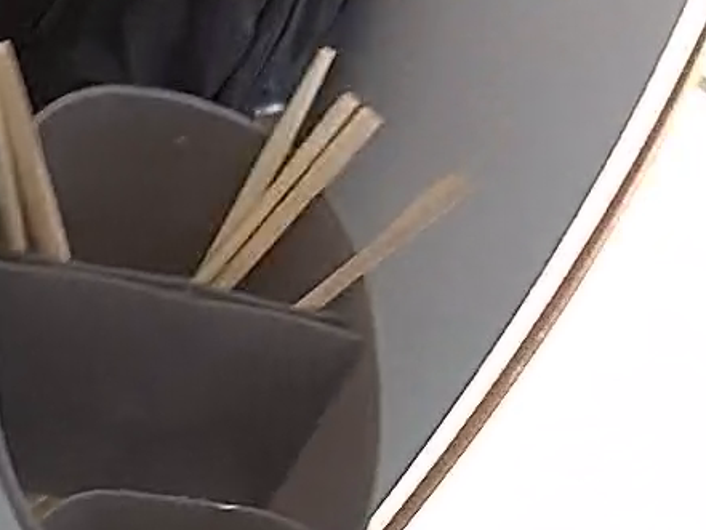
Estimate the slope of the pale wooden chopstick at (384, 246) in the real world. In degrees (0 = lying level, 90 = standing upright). 64 degrees.
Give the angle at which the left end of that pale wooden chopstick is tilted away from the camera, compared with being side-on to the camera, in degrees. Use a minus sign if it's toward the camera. 1
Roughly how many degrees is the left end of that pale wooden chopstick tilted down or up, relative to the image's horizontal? 39 degrees down.
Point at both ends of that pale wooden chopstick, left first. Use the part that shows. (300, 313) and (466, 177)
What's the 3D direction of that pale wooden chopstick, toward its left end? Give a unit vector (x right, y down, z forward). x=-0.79, y=0.61, z=0.06
